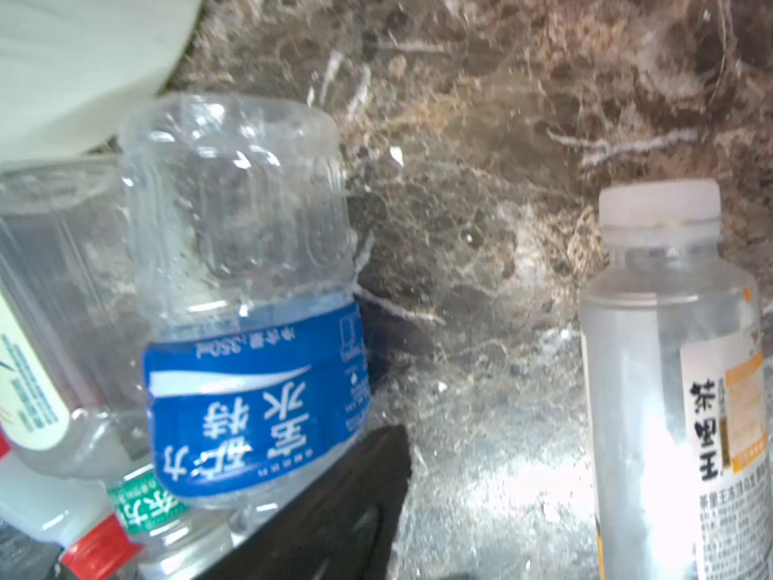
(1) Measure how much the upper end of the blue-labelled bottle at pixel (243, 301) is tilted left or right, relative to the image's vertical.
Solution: Left by 9°.
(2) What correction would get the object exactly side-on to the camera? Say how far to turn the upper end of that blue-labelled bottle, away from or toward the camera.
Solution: 0°.
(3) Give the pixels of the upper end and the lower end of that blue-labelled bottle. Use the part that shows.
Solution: (212, 94) and (276, 517)
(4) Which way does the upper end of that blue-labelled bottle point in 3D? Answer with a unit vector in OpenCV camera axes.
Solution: x=-0.20, y=-0.98, z=-0.03
